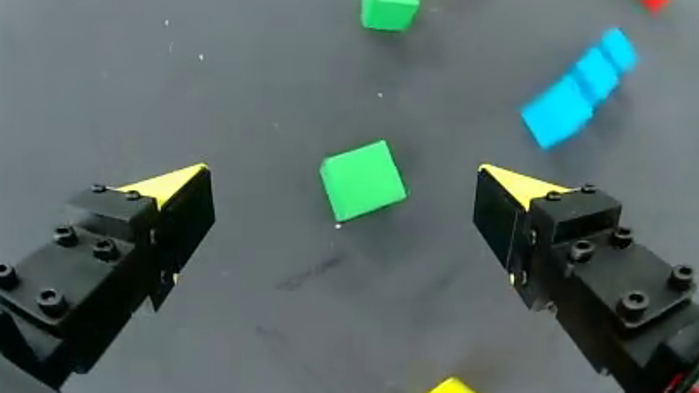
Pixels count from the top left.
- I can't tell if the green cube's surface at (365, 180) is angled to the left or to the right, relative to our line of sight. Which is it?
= to the right
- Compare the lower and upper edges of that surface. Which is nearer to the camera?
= the lower edge
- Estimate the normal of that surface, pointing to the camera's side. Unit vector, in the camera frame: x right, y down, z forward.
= (0.14, -0.12, -0.98)
